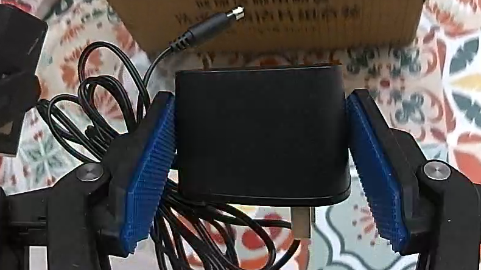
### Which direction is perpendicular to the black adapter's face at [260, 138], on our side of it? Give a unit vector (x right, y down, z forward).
(-0.20, 0.03, -0.98)

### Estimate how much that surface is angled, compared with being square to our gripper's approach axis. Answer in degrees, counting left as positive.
11

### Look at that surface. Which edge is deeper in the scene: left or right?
left

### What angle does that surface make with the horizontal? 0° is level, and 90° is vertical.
22°

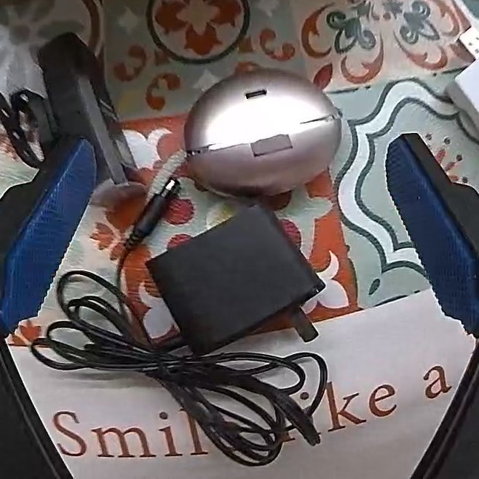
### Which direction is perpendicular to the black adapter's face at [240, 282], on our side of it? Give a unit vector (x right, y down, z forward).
(-0.01, -0.07, -1.00)

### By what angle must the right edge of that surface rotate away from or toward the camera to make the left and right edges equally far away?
0°

